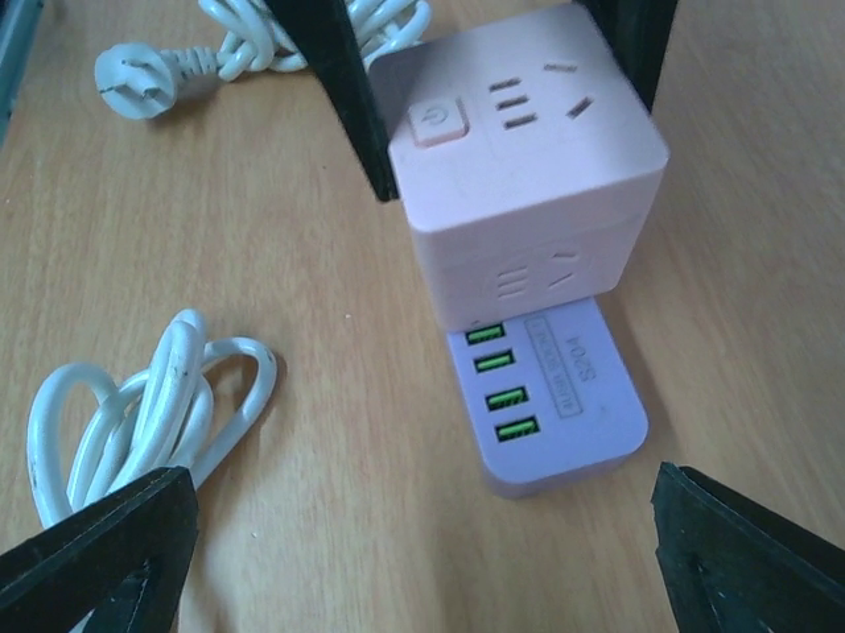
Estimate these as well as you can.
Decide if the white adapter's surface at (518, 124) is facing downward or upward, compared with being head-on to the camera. up
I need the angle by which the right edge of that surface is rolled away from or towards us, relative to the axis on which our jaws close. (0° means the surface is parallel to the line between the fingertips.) towards by 7 deg
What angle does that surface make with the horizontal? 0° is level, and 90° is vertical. 3 deg
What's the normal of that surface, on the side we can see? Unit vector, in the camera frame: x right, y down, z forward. (-0.13, -0.40, -0.91)
